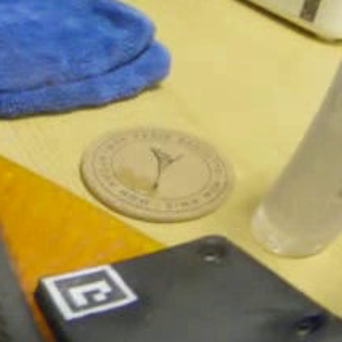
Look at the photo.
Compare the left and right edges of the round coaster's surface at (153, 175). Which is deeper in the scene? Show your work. Normal (right, down, forward): (0.30, -0.74, -0.60)
Result: right
